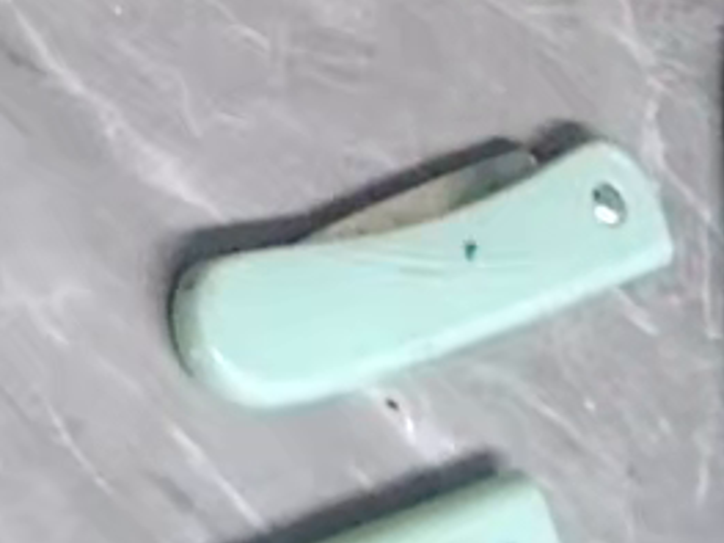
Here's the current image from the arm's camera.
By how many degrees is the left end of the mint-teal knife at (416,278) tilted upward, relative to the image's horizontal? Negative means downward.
-21
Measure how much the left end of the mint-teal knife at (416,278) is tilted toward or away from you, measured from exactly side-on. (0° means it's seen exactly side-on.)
Toward by 34 deg.
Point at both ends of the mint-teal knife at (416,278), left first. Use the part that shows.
(182,367) and (656,187)
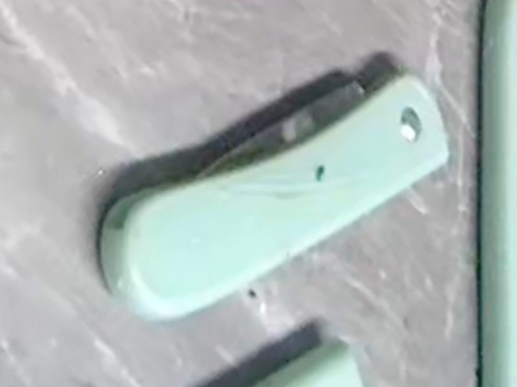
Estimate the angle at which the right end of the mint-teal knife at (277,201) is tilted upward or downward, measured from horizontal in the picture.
Up by 29 deg.
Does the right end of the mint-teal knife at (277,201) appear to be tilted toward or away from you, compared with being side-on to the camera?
Away.
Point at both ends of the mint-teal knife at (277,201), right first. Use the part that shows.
(440,110) and (110,294)
